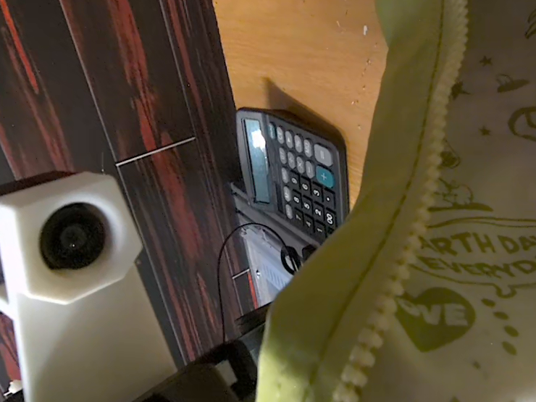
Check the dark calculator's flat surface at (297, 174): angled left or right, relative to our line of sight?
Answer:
left
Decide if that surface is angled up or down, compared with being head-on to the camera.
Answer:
down
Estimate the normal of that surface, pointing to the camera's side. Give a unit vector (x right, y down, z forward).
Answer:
x=-0.77, y=0.41, z=-0.49
